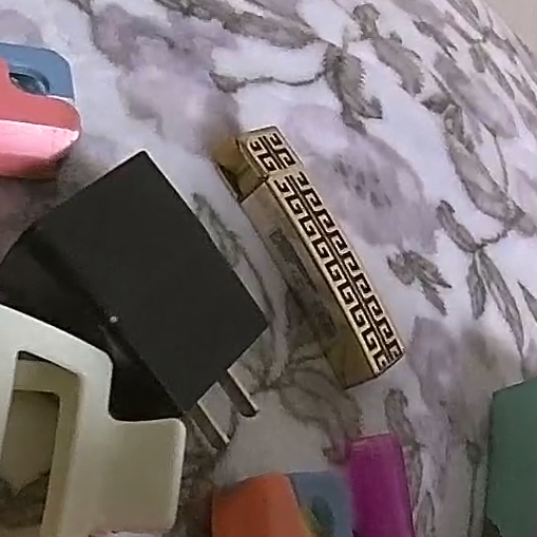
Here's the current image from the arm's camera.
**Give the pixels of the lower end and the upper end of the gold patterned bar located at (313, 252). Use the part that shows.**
(378, 375) and (236, 134)

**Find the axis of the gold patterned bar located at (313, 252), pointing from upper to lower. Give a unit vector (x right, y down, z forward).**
[0.51, 0.86, -0.06]

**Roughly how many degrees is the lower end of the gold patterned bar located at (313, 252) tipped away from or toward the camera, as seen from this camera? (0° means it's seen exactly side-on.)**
Toward by 3 deg.

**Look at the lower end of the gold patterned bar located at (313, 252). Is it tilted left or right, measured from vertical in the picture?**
Right.

